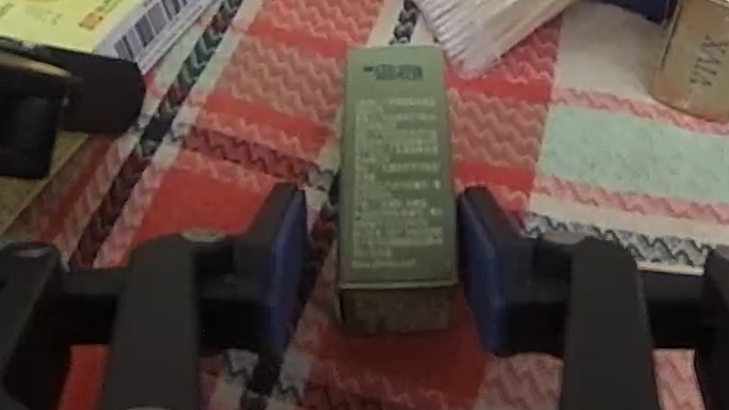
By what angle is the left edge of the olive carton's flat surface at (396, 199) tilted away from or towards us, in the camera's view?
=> 3 deg away
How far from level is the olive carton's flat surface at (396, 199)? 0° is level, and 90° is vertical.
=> 0 deg
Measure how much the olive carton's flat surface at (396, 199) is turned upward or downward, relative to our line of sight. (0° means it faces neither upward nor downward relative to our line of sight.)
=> 33 deg up
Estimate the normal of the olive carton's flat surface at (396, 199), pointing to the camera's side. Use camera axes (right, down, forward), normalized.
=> x=-0.07, y=-0.53, z=-0.84
